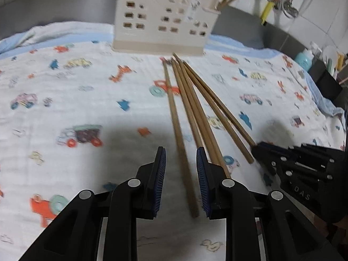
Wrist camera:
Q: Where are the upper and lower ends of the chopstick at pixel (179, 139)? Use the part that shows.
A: (164, 60) and (195, 217)
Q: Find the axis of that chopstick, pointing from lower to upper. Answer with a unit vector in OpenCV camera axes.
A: [-0.15, -0.83, 0.53]
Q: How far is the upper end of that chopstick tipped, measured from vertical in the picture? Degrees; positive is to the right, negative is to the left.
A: -11
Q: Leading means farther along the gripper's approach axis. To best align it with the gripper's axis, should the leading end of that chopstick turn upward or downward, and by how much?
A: turn it downward by 36°
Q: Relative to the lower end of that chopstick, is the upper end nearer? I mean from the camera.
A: nope
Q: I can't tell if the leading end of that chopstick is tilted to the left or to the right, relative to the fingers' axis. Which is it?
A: to the left
